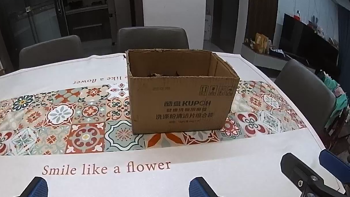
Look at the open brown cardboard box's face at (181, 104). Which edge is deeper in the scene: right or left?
The right edge

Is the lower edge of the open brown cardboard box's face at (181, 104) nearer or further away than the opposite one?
Further away

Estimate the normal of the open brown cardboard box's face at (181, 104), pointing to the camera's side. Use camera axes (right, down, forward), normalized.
[0.21, 0.60, -0.77]

